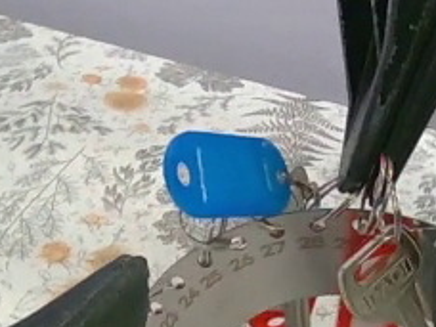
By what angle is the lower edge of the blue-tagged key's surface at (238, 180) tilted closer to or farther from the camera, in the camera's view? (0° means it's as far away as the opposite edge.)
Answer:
8 deg closer to the camera
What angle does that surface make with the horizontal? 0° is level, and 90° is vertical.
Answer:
53 deg
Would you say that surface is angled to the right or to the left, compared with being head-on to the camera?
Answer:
to the right
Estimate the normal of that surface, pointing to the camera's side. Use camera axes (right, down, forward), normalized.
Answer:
(0.51, -0.14, -0.85)
